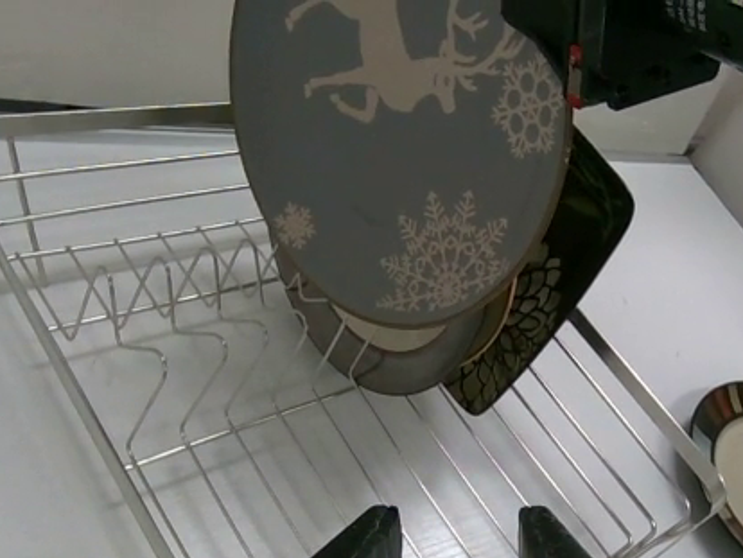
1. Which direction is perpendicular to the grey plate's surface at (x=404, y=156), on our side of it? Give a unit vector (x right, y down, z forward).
[-0.58, 0.15, -0.80]
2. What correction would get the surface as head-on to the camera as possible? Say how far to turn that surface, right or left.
turn it right by 33 degrees
